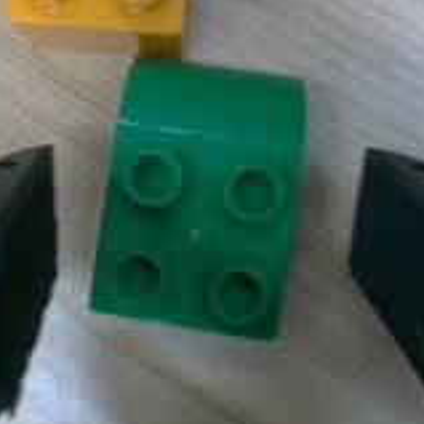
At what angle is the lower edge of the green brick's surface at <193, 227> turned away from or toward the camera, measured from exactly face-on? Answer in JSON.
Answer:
{"direction": "away", "degrees": 6}
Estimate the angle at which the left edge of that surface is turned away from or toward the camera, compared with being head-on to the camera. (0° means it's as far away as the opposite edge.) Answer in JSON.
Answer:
{"direction": "away", "degrees": 2}
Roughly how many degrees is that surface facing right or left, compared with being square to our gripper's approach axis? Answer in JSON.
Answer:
{"direction": "left", "degrees": 7}
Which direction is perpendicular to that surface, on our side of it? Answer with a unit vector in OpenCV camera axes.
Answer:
[0.00, 0.08, -1.00]
